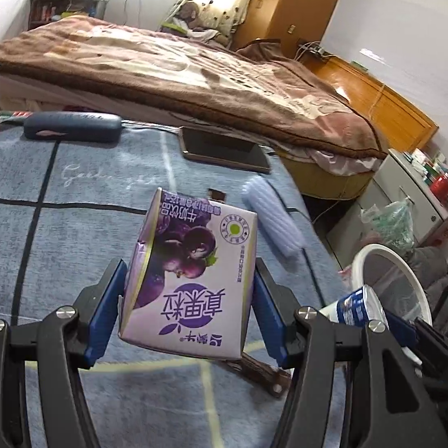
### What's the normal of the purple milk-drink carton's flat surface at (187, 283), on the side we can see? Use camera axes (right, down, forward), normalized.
(0.28, -0.38, -0.88)

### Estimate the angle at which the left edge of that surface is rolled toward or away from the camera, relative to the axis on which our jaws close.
8° toward the camera

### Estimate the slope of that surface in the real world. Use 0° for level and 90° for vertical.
19°

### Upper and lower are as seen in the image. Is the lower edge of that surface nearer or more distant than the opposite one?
nearer

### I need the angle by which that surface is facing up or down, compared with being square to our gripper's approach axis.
43° up

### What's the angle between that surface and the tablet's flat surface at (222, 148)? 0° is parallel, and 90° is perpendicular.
17°

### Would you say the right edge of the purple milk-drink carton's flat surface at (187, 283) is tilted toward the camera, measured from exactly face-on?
nope

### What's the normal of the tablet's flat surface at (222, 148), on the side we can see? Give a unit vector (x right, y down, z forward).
(0.41, -0.58, -0.71)

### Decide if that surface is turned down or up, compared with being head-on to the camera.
up

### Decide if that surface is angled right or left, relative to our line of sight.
right

